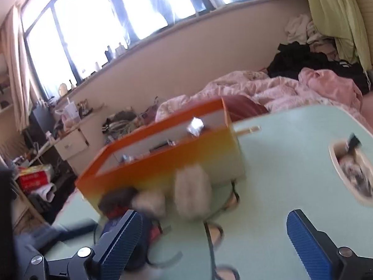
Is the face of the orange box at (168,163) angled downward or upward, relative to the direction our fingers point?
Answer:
down
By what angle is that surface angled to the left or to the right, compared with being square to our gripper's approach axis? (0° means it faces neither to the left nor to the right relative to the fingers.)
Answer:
0 deg
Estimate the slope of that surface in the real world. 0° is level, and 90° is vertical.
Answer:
88 deg
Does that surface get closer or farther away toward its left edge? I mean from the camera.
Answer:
farther away
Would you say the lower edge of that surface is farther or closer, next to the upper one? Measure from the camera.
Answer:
farther
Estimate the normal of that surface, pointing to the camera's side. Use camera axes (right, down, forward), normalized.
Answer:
[-0.11, 0.46, -0.88]
